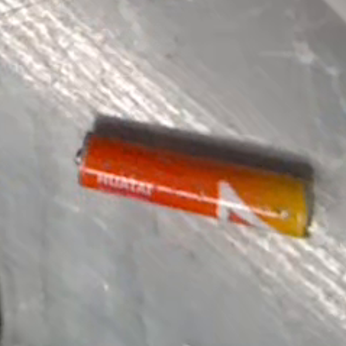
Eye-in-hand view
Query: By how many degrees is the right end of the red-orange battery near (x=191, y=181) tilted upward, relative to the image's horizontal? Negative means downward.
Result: -13
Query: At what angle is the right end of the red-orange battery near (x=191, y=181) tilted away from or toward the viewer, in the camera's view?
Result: toward the viewer by 4 degrees
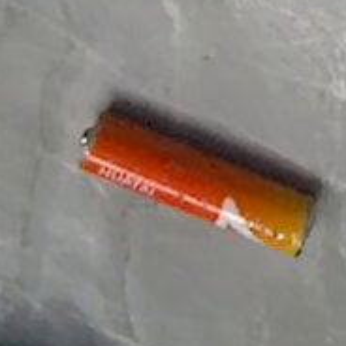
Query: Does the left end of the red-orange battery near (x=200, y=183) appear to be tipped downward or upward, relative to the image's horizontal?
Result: upward
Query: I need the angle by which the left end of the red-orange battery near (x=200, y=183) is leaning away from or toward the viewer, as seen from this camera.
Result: toward the viewer by 1 degree
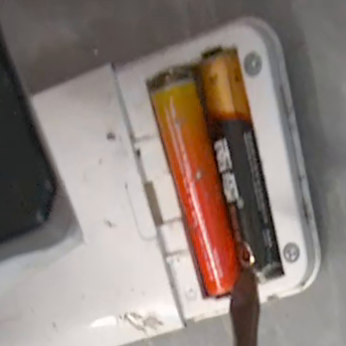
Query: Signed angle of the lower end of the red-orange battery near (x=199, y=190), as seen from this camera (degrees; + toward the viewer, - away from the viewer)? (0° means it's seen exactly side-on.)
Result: 4
